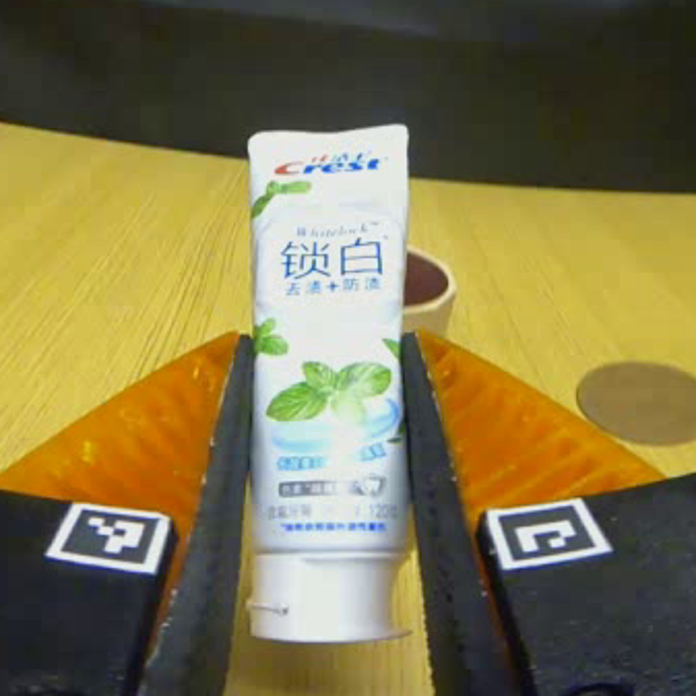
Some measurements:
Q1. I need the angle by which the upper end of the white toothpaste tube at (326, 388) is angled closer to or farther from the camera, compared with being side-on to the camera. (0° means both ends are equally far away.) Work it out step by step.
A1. Ends: upper (324, 124); lower (330, 641)
Axis, lower to upper (right, down, forward): x=-0.02, y=-0.99, z=0.13
Result: farther by 5°

